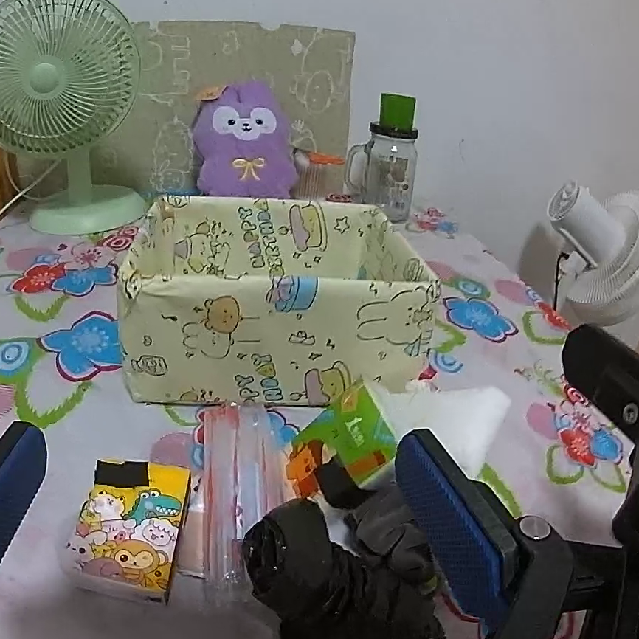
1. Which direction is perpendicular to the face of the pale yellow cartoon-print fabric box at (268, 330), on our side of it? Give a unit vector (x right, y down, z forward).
x=0.18, y=0.55, z=-0.81
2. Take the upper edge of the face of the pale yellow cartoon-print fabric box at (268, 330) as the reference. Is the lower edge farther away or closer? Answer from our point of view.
Farther away.
